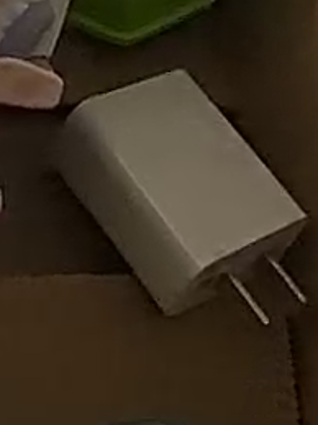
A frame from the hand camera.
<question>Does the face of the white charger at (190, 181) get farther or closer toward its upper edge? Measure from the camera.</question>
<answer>Farther</answer>
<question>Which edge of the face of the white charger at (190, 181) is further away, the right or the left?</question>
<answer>Right</answer>
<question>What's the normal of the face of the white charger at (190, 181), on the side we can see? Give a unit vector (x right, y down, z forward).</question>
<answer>[0.32, -0.56, -0.77]</answer>
